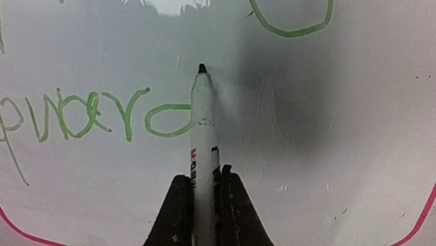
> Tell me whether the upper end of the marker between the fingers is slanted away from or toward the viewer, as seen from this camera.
Away
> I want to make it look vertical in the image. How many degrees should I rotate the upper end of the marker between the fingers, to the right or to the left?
Turn it 2° right
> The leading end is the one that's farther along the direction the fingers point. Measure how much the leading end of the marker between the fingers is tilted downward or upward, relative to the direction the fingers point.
1° up
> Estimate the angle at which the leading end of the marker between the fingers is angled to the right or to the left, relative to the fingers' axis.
1° left
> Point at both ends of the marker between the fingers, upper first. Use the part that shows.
(201, 64) and (208, 245)
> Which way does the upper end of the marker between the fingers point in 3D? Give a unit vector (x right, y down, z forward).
[-0.06, -0.70, 0.71]
